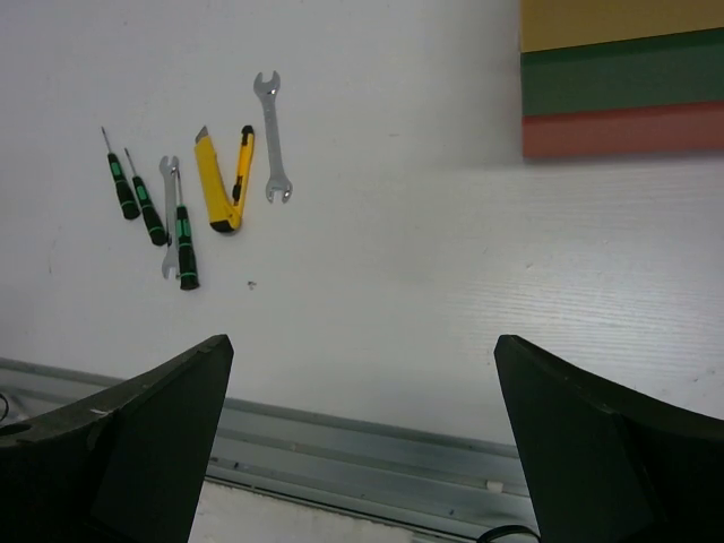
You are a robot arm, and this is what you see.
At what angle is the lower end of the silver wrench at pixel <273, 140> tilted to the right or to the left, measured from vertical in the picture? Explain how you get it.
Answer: Ends: lower <280, 203>; upper <264, 72>
Result: To the right by 7 degrees
